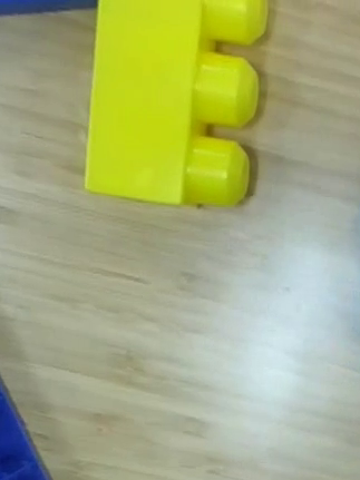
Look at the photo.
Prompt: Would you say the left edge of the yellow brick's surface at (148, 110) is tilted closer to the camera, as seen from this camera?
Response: Nope.

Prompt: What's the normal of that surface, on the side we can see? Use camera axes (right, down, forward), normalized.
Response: (-0.22, 0.04, -0.97)

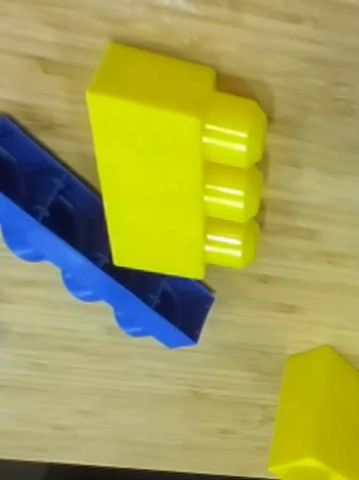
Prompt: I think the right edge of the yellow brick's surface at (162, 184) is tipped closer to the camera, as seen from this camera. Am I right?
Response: Yep.

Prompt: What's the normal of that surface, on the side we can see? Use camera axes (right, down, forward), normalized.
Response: (-0.15, 0.74, -0.66)

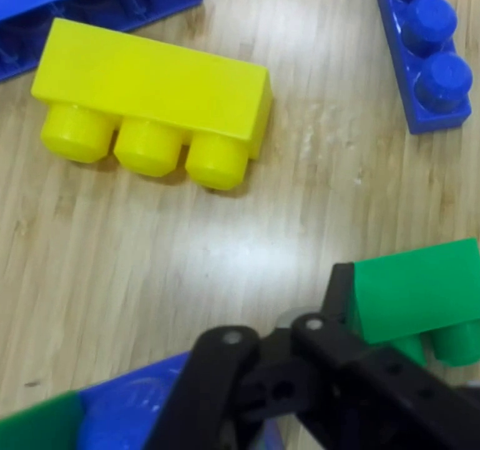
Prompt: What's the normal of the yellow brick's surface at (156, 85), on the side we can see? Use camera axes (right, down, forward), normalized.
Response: (-0.19, -0.07, -0.98)

